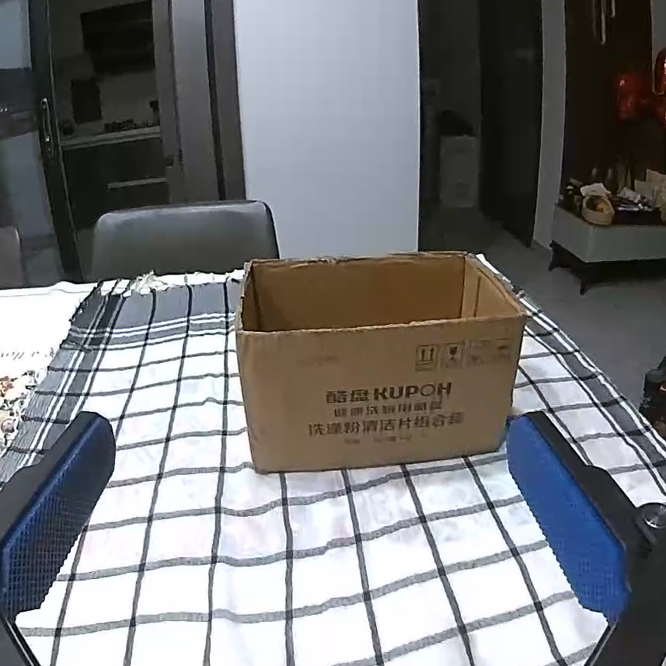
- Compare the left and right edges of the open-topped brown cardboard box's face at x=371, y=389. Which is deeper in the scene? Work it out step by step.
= Normal (right, down, forward): [0.07, 0.51, -0.86]
Result: Right
